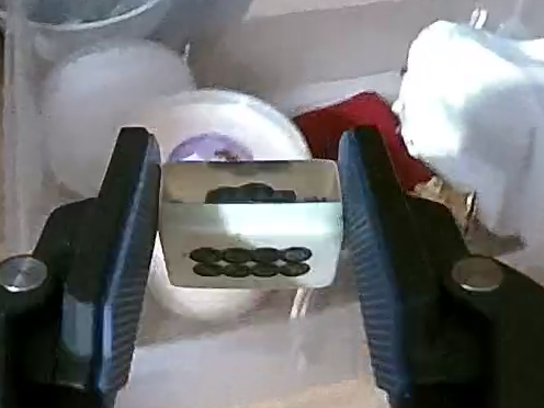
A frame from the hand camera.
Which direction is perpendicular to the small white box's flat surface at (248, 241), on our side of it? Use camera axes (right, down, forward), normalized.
(-0.02, 0.60, -0.80)
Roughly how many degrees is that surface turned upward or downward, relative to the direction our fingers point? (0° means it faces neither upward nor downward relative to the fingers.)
down by 2 deg
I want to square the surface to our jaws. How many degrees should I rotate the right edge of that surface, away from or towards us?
turn it away from us by 3 deg
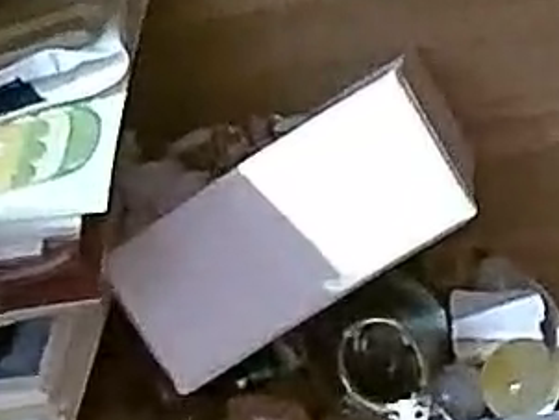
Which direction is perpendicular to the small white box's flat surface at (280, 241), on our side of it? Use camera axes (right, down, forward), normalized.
(-0.14, 0.24, -0.96)
